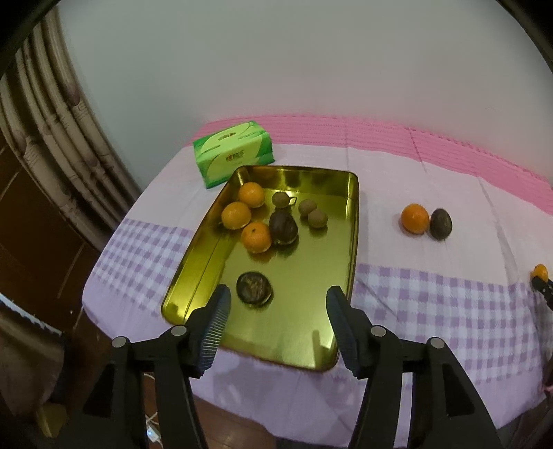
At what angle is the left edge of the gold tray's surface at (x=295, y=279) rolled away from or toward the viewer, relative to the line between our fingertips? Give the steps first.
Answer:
Normal (right, down, forward): (-0.14, -0.60, -0.79)
Line between the fingertips: (1.00, 0.01, 0.01)
Result: away by 9 degrees
